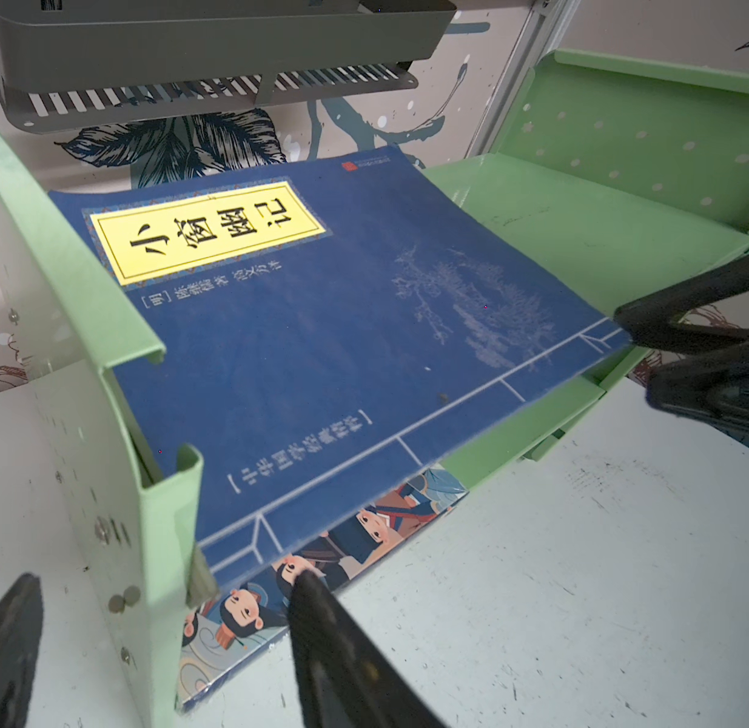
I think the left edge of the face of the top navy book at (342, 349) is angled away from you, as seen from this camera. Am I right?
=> no
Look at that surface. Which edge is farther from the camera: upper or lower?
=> the upper edge
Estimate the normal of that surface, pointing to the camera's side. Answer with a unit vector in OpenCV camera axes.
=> (0.48, -0.58, -0.66)
